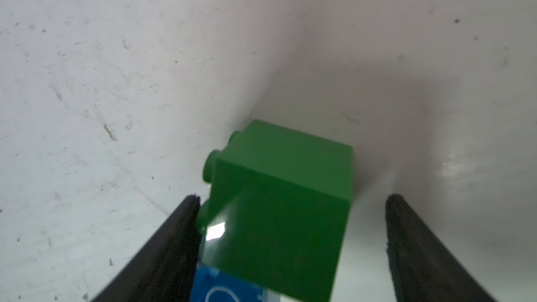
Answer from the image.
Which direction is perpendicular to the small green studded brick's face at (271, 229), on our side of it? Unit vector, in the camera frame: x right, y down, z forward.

[-0.28, 0.38, -0.88]

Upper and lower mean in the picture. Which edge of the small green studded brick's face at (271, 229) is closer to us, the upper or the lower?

the upper edge

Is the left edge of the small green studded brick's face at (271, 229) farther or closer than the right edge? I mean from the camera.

farther

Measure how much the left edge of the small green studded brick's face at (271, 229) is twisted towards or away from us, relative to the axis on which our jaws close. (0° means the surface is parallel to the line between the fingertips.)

away from us by 12°

